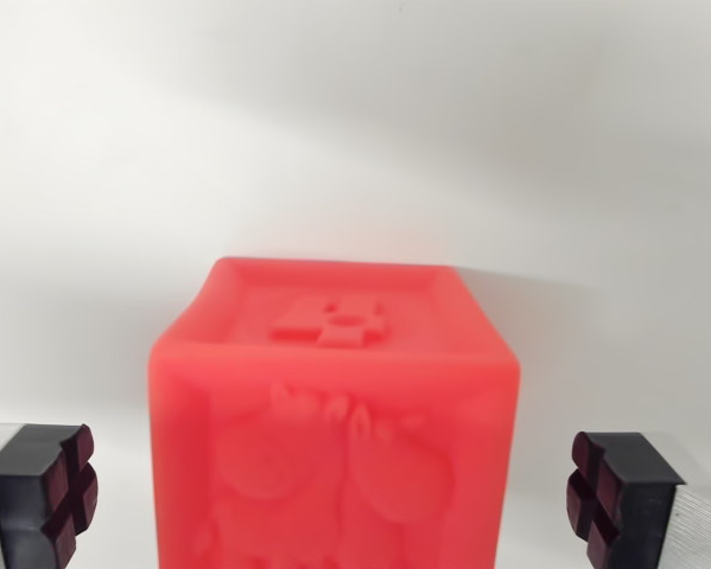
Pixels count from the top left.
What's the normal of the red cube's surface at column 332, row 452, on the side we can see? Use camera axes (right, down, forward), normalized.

x=0.09, y=0.28, z=-0.96

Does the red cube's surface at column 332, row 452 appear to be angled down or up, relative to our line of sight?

Down

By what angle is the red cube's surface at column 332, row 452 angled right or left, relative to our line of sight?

4° right

